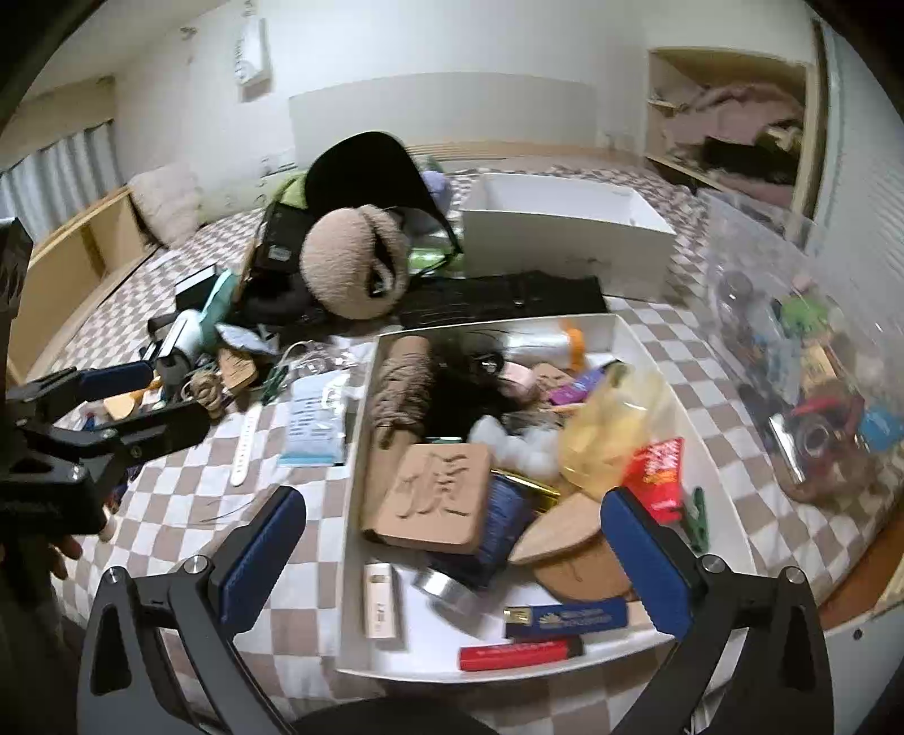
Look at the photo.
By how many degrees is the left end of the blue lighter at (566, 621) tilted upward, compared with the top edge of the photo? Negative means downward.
-6

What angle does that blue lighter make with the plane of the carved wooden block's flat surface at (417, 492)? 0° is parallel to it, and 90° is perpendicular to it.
11 degrees

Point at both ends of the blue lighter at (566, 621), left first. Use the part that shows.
(503, 625) and (628, 611)

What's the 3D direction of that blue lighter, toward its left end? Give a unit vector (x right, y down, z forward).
x=-0.99, y=0.05, z=0.12

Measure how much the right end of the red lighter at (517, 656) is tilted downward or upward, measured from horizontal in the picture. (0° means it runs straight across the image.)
6 degrees upward

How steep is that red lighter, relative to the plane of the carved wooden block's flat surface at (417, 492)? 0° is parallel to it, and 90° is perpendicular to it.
9 degrees

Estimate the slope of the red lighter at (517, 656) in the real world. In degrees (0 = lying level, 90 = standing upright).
4 degrees

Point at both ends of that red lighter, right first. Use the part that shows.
(578, 647) and (457, 660)

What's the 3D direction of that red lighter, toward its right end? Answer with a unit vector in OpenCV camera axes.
x=0.99, y=-0.11, z=-0.09

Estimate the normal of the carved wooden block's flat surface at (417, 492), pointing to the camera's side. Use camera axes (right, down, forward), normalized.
x=-0.29, y=-0.78, z=-0.55

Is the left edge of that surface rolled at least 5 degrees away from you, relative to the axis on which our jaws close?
yes

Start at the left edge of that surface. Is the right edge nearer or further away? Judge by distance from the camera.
nearer

